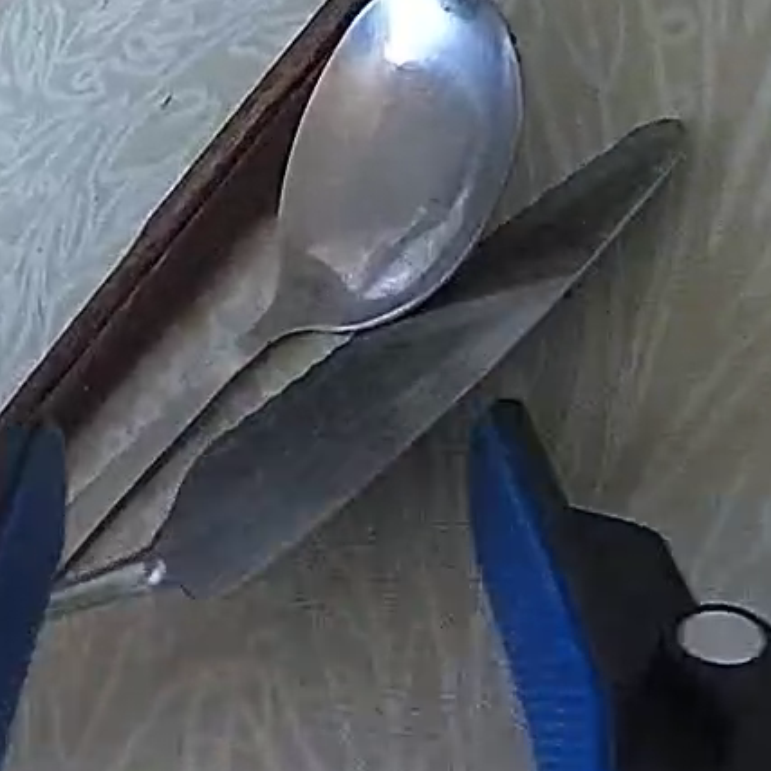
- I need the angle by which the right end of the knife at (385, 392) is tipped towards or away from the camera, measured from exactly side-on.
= 7° towards
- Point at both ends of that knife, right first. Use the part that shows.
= (681, 123) and (74, 643)
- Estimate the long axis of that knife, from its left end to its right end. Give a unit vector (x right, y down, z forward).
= [0.75, -0.65, -0.11]
